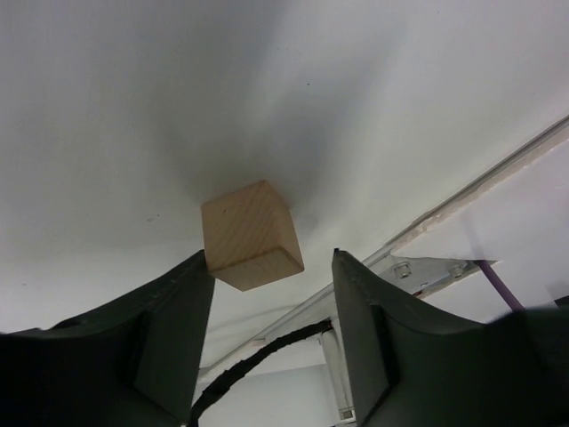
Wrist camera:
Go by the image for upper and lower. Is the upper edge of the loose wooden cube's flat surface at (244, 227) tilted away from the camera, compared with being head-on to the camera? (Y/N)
Y

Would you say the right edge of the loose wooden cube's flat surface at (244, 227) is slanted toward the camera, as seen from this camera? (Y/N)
Y

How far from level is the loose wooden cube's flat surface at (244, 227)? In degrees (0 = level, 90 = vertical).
88°.

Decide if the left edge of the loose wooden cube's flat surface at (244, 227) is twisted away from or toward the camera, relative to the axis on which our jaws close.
Away.

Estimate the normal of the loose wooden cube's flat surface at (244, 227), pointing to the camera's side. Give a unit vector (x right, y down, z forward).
x=-0.27, y=-0.42, z=-0.87

